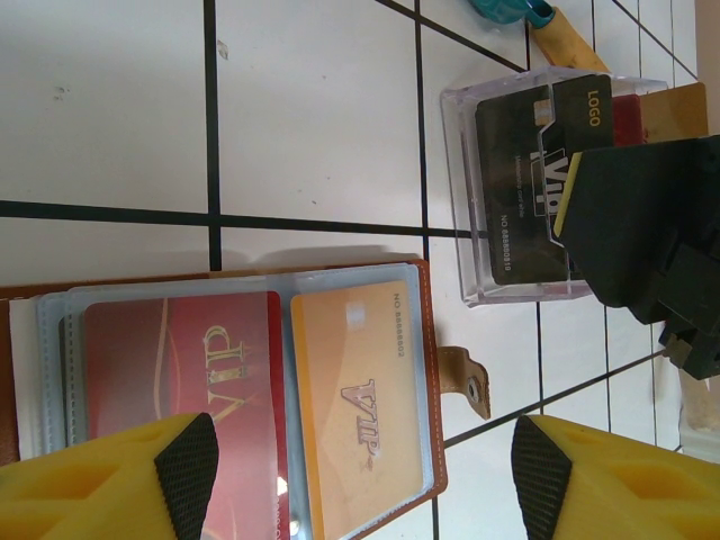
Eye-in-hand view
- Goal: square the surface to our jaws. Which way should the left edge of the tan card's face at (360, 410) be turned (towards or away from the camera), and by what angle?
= turn it away from the camera by 41°
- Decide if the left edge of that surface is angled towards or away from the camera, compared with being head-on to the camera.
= towards the camera
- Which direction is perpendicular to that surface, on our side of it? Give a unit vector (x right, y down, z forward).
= [0.65, -0.03, -0.76]
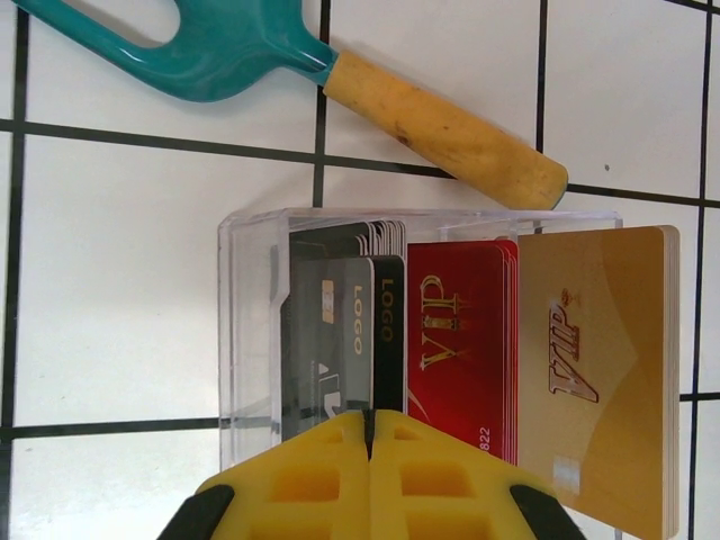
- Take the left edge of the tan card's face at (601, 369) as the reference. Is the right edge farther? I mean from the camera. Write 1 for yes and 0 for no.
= 0
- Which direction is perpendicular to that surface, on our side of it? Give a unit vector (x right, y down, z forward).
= [-0.66, 0.04, -0.75]
